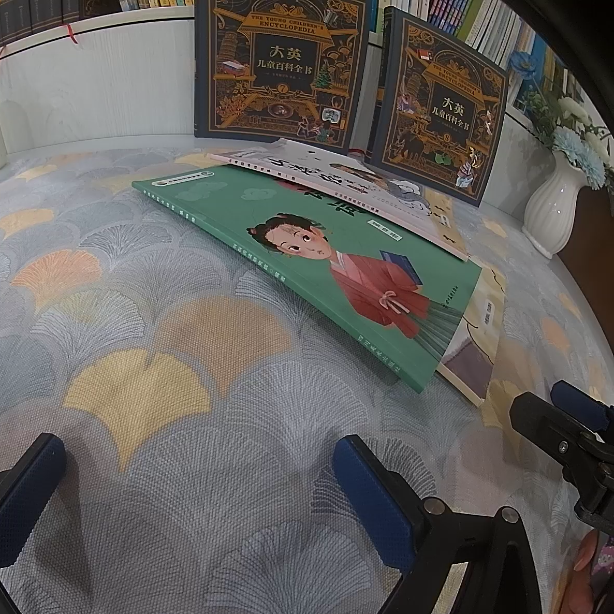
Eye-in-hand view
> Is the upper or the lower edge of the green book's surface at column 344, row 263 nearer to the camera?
the lower edge
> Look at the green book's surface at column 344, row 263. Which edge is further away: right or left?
the right edge
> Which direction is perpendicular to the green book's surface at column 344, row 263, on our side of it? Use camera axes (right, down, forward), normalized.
(0.26, -0.73, -0.63)
